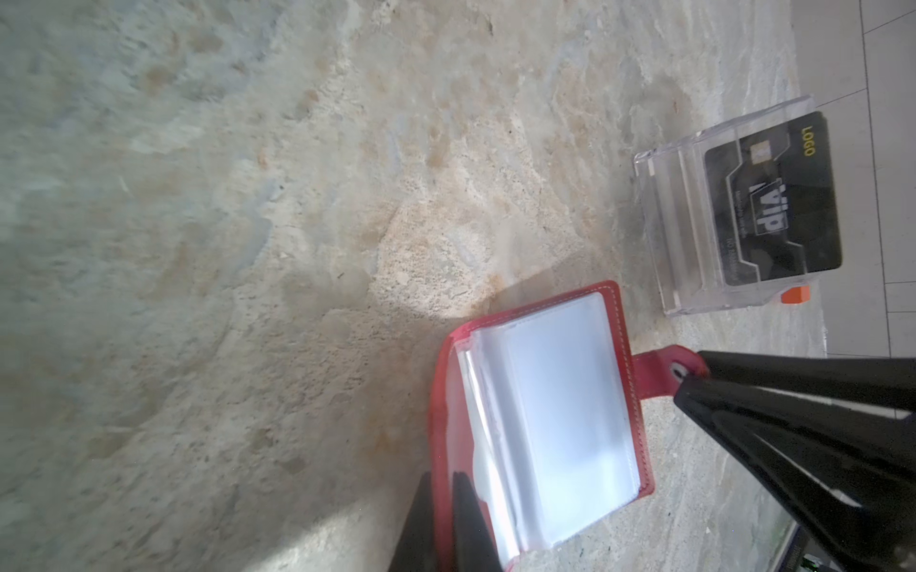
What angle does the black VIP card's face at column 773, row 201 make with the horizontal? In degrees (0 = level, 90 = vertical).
58 degrees
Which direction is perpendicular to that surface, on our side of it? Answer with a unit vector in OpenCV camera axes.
[-0.39, 0.16, -0.91]
